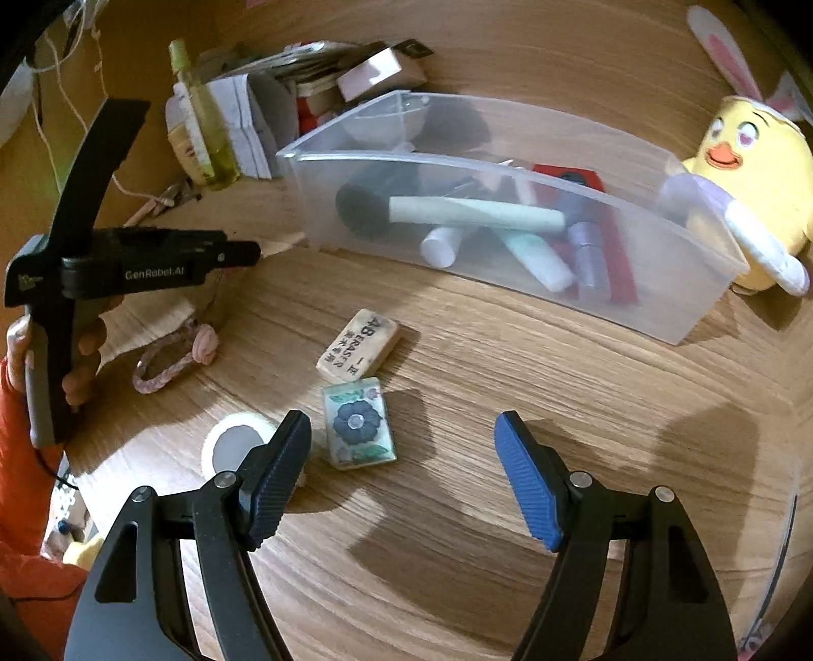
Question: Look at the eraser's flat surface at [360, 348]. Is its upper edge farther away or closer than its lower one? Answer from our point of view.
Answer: farther away

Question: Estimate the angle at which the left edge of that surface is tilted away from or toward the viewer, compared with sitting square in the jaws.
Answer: 3 degrees away

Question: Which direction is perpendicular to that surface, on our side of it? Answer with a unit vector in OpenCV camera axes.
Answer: x=-0.03, y=-0.58, z=-0.81

